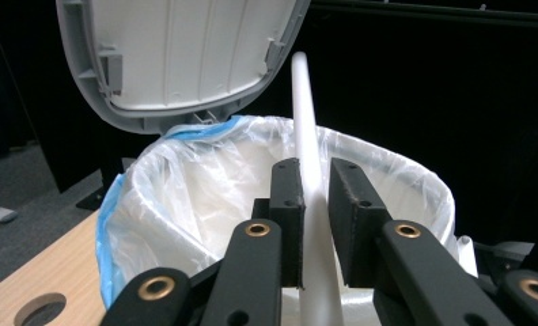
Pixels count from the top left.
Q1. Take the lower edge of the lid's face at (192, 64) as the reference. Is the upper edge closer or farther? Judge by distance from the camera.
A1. closer

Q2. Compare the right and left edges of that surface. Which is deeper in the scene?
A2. right

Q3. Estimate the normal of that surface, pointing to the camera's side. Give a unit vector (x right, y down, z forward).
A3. x=0.72, y=0.55, z=-0.42

